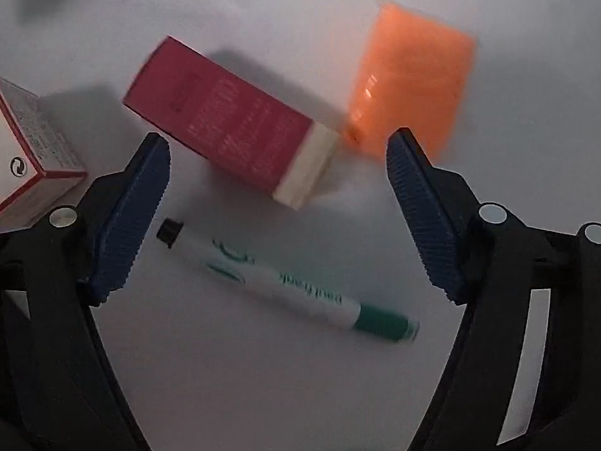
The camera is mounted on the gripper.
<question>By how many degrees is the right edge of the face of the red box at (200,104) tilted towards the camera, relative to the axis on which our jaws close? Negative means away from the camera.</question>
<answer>-8</answer>
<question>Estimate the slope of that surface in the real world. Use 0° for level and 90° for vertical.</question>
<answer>3°</answer>
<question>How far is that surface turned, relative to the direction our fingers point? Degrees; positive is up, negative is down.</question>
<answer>37</answer>
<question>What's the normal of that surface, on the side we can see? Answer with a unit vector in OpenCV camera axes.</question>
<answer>(0.20, 0.09, -0.98)</answer>
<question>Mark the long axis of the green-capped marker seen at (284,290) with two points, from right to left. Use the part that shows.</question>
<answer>(416,333) and (159,229)</answer>
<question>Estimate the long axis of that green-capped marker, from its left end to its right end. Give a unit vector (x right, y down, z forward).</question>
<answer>(0.89, 0.42, 0.20)</answer>
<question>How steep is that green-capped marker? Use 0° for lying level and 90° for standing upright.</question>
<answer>3°</answer>
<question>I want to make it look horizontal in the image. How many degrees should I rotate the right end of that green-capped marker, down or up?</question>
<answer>turn it 22° up</answer>
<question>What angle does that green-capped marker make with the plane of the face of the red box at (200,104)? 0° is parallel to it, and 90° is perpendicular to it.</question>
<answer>1°</answer>
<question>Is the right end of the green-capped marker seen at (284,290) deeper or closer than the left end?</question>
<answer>deeper</answer>
